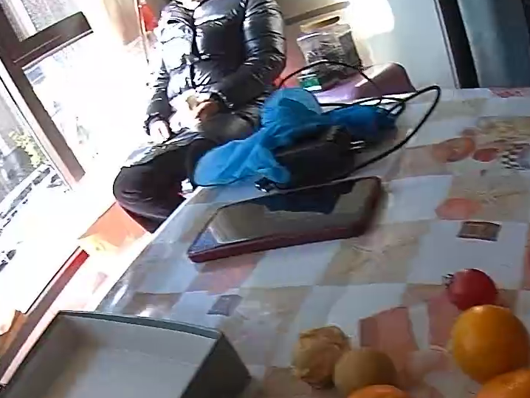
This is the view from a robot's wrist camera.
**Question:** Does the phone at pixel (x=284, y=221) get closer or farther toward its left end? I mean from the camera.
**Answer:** Farther.

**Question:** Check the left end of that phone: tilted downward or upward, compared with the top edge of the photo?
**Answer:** Down.

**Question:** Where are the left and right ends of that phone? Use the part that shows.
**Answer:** (x=185, y=246) and (x=385, y=203)

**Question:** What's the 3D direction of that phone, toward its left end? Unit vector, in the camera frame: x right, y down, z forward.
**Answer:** (-0.85, 0.20, 0.49)

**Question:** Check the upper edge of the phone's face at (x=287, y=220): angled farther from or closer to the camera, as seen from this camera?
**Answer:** Farther.

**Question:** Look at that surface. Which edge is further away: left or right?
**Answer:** Left.

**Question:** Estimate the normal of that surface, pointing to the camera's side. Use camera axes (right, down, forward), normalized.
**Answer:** (-0.42, -0.82, -0.39)

